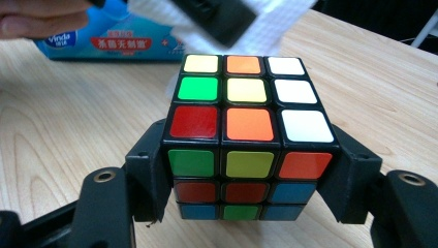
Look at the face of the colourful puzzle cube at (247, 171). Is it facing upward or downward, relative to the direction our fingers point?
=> down
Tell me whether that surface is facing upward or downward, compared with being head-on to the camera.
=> down
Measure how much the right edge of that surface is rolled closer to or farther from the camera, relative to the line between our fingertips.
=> 0°
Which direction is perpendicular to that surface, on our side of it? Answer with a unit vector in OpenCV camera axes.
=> [0.01, 0.62, -0.78]
